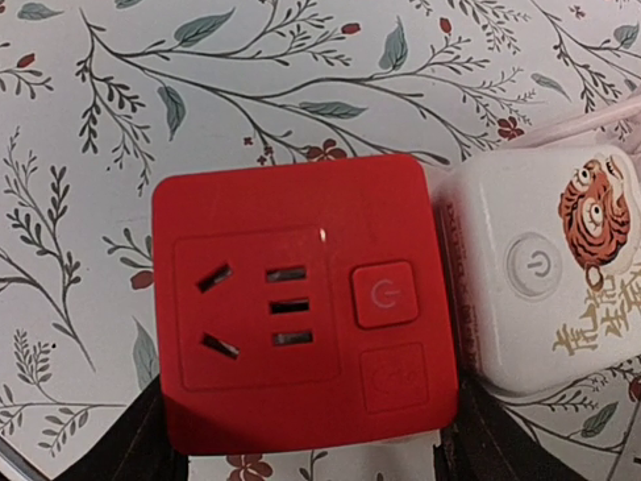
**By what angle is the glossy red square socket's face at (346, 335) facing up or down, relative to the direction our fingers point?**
44° up

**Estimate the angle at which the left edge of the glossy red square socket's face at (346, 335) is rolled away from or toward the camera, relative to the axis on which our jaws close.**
2° toward the camera

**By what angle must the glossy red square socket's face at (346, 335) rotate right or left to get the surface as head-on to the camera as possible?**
Turn it 6° left

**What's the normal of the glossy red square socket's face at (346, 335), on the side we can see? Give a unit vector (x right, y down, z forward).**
(0.05, -0.17, -0.98)

